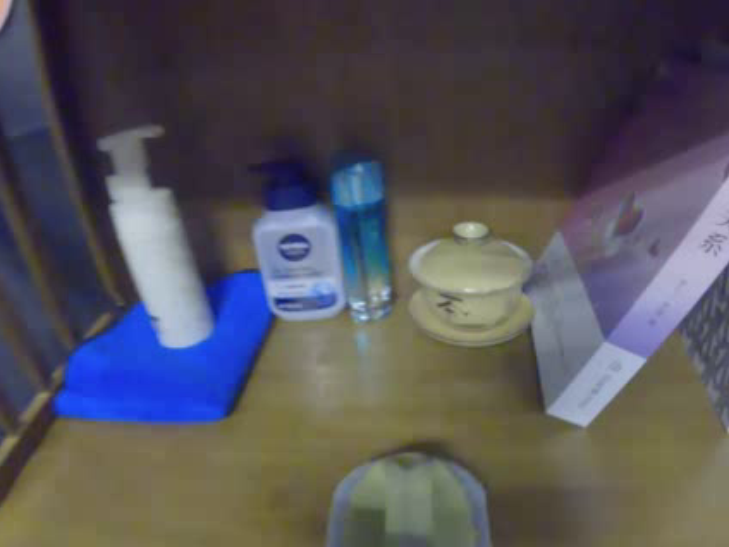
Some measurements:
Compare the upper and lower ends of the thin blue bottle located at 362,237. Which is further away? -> the lower end
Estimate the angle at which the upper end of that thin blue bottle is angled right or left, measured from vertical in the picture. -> left by 7°
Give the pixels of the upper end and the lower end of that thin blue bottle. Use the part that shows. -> 352,154 and 373,320
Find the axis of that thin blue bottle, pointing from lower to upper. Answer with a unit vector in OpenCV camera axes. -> [-0.10, -0.81, -0.57]
